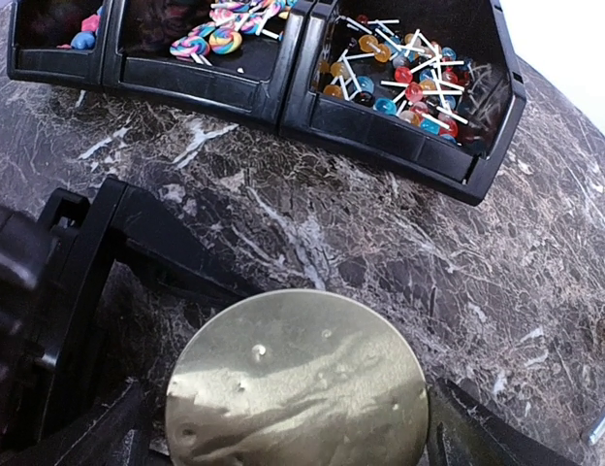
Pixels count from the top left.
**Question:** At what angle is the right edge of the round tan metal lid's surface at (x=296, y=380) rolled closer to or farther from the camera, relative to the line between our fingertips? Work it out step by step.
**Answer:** Normal (right, down, forward): x=0.07, y=-0.39, z=-0.92
Line between the fingertips: x=1.00, y=-0.01, z=0.04
Result: 2 deg farther

